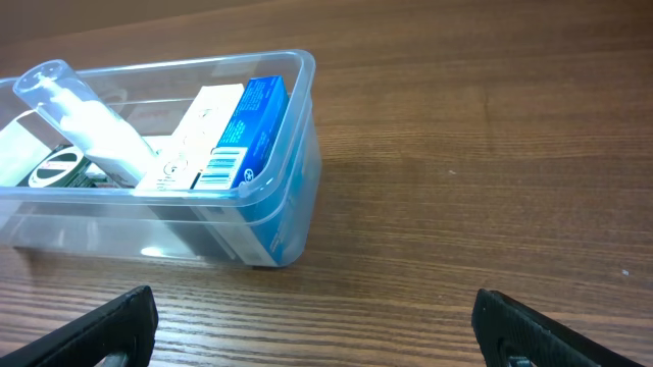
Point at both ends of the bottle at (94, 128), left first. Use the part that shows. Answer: (32, 69) and (145, 177)
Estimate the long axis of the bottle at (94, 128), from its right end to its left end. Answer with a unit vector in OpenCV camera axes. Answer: [-0.53, -0.72, -0.44]
